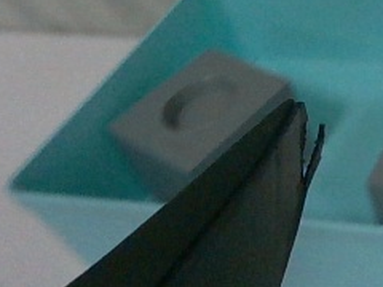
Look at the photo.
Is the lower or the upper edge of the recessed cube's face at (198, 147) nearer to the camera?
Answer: the lower edge
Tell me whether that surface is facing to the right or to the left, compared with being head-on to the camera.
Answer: to the left
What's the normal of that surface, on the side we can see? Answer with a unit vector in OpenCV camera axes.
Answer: [-0.36, -0.66, -0.65]
